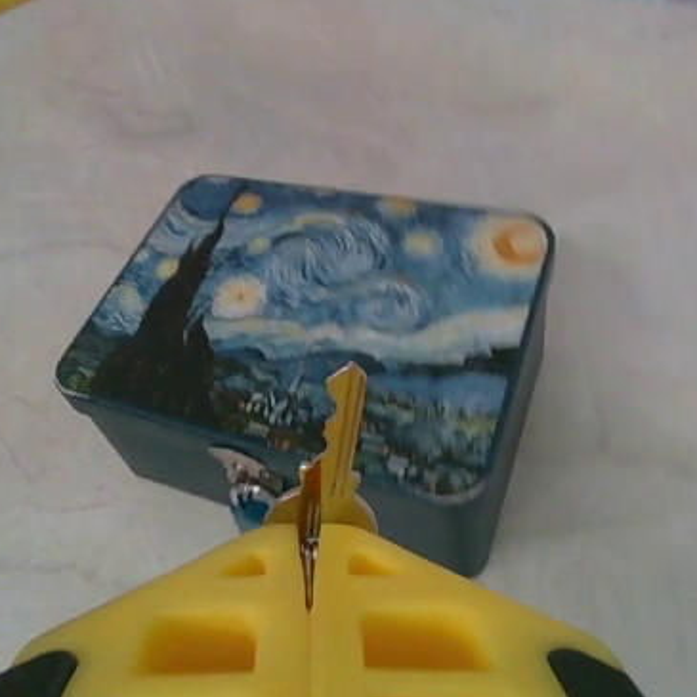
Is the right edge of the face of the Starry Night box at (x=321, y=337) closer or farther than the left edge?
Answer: Closer
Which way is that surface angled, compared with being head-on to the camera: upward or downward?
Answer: Up
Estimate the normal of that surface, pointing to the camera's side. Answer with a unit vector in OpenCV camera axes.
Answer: (-0.15, -0.58, -0.80)
